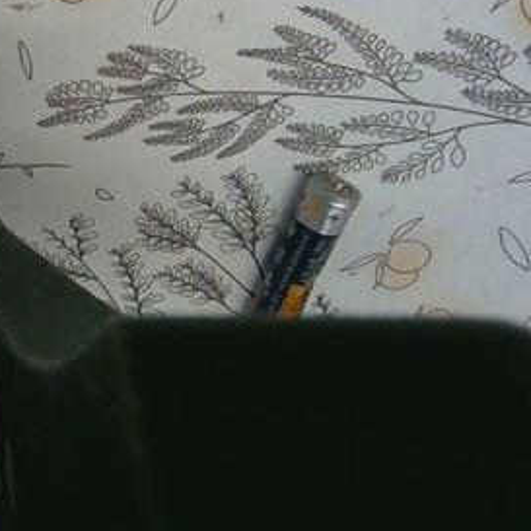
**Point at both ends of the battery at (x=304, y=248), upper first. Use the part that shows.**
(x=340, y=177) and (x=268, y=319)

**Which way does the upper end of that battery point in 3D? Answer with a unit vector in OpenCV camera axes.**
x=0.38, y=-0.79, z=-0.48

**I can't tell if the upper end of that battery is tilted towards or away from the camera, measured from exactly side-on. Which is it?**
Towards the camera.

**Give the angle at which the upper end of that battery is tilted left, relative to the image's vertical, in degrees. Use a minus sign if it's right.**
-27

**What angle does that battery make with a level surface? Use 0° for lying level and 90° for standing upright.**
0°.

